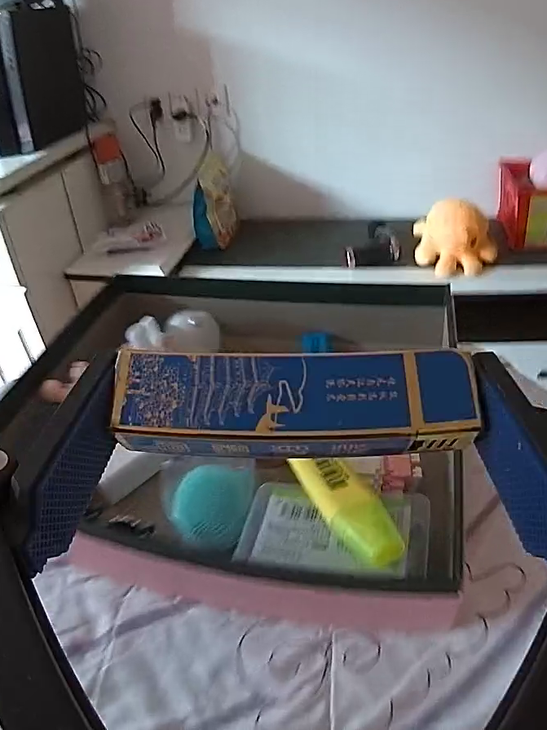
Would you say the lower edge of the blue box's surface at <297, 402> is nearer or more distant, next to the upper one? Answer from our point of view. nearer
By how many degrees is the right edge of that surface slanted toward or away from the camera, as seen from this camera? 2° toward
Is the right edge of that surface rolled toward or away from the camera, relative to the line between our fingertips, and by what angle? 3° toward
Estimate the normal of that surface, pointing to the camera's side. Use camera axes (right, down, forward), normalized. [-0.07, -0.48, -0.87]
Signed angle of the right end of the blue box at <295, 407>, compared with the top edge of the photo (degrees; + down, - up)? 0
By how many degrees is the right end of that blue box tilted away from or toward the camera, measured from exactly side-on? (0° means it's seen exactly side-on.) 3° toward
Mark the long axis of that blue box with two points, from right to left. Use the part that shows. <479, 397> and <112, 399>
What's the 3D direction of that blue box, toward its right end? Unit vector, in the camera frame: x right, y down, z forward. [1.00, 0.00, -0.09]
